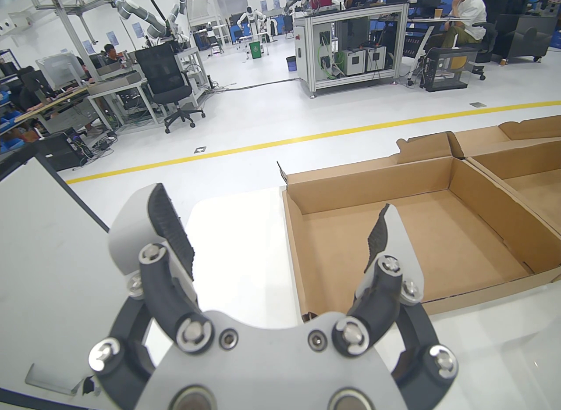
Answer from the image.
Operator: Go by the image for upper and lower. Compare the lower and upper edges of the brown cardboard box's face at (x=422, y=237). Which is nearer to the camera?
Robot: lower
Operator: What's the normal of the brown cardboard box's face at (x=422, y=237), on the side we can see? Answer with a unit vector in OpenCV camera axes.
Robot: x=-0.16, y=-0.72, z=-0.67
